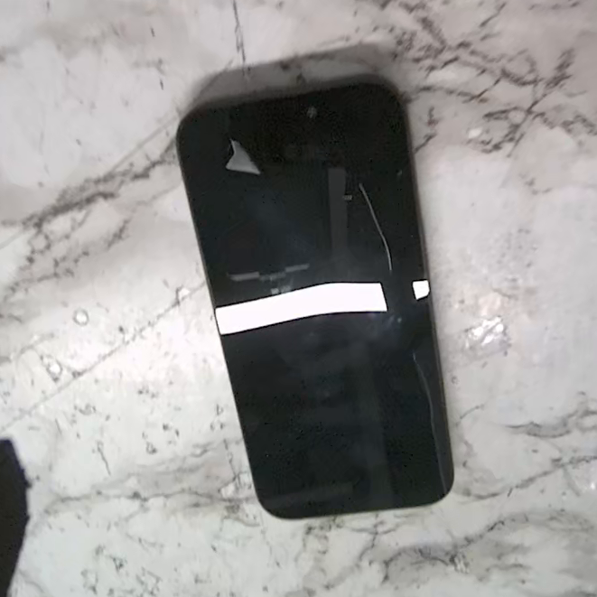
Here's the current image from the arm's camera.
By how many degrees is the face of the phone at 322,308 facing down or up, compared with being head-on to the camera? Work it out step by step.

Normal (right, down, forward): [-0.05, 0.50, -0.87]
Result: down by 31°

